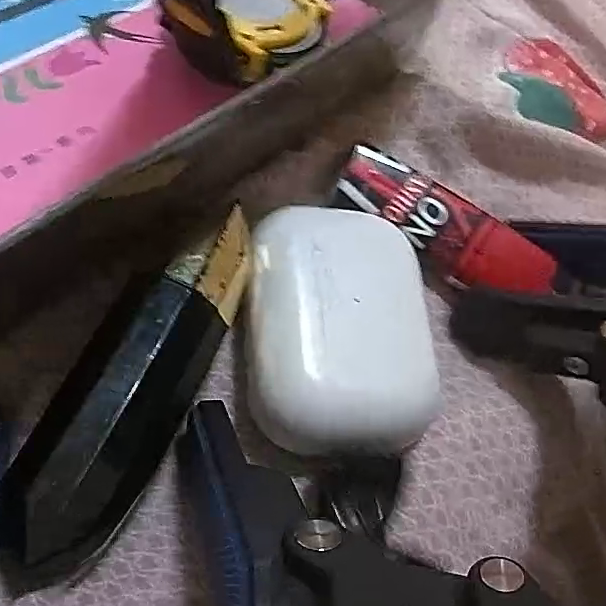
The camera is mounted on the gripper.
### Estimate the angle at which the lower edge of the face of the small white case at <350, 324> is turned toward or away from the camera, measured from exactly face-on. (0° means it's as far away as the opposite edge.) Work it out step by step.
Normal (right, down, forward): x=0.30, y=-0.52, z=-0.80
Result: 32° toward.

